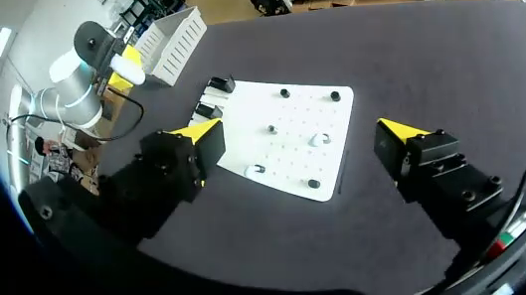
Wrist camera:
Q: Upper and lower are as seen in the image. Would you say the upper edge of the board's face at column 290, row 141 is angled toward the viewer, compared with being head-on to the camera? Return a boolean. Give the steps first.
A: Normal (right, down, forward): (-0.52, -0.26, -0.81)
Result: false
